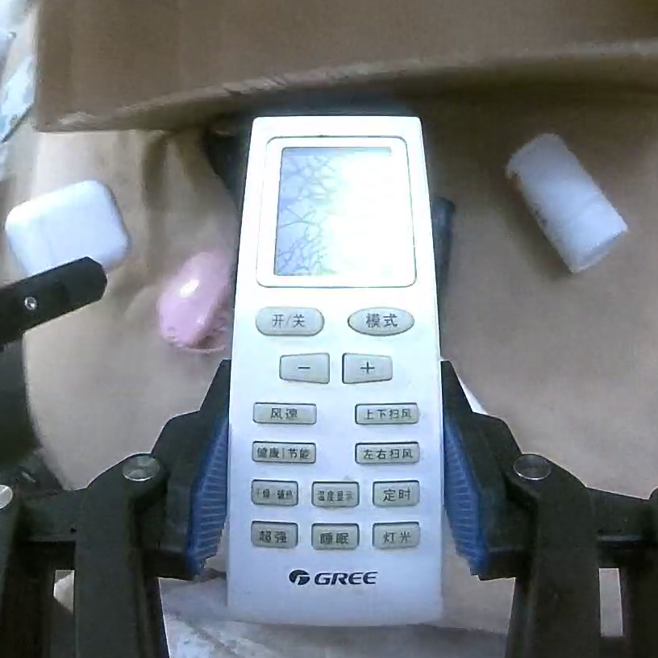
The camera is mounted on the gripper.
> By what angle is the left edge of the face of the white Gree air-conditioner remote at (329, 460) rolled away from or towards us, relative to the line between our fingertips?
1 deg away from us
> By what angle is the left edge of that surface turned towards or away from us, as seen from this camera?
2 deg away from us
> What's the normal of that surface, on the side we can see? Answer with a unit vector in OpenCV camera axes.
x=-0.04, y=-0.25, z=-0.97
